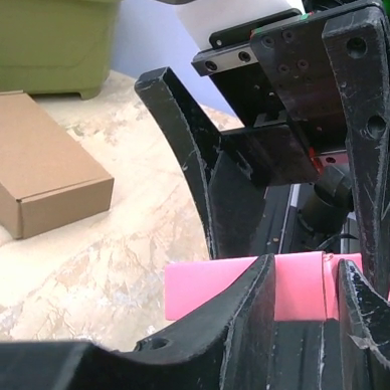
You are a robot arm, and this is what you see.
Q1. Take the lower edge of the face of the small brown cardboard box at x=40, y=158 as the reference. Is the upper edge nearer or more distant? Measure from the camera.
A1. More distant

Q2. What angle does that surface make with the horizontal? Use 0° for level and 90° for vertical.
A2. 2°

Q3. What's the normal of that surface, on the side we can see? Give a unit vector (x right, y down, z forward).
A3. (0.21, -0.74, -0.64)

